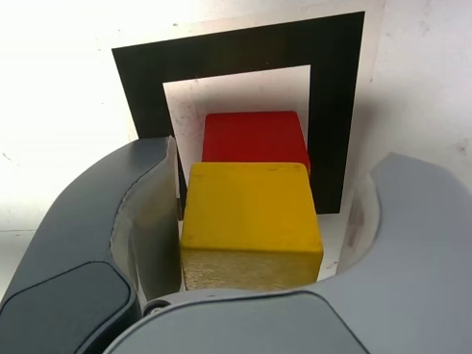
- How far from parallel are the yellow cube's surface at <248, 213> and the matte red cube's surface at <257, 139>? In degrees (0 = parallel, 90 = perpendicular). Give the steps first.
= Normal (right, down, forward): (-0.02, -0.70, -0.71)
Other normal: (-0.02, -0.74, -0.67)
Result: 3°
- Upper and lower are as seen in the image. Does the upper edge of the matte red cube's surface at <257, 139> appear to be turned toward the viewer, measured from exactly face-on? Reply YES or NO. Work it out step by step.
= Normal (right, down, forward): (-0.02, -0.74, -0.67)
Result: NO
